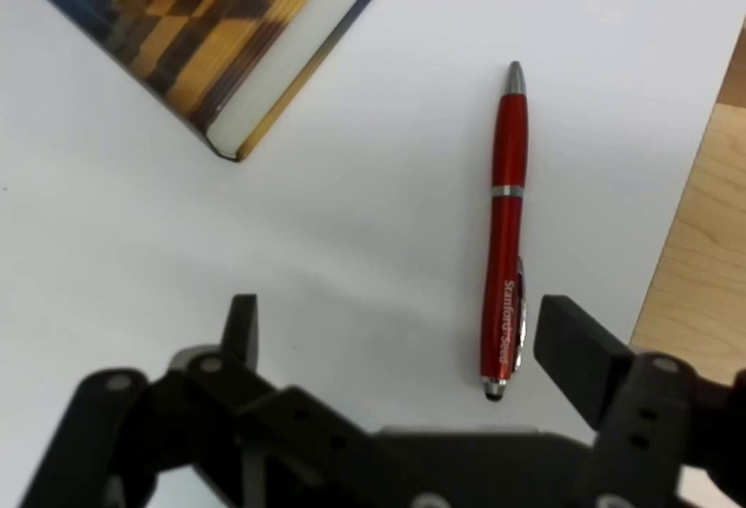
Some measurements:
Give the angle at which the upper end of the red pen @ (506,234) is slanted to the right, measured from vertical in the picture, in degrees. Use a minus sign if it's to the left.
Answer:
2
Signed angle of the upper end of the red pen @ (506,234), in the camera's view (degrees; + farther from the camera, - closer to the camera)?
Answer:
11
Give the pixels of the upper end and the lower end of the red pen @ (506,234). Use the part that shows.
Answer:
(513,62) and (499,401)
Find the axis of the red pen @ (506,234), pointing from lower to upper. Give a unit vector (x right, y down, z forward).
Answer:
[0.06, -0.99, 0.12]
